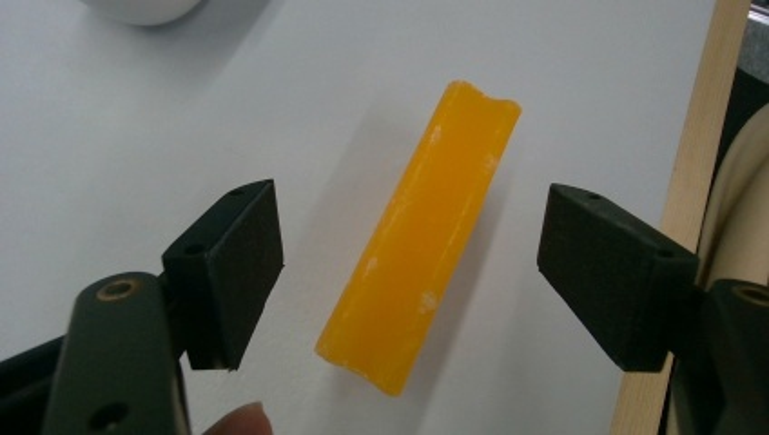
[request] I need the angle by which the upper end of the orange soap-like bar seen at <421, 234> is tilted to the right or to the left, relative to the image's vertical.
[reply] right by 24°
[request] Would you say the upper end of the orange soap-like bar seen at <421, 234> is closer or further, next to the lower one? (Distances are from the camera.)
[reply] further
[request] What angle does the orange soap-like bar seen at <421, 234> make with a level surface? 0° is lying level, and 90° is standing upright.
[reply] 2°
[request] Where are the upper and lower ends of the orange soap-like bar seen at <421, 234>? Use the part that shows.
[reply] <486, 90> and <356, 377>
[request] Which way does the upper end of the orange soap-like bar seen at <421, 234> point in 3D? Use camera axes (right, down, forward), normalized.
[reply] (0.42, -0.86, 0.28)
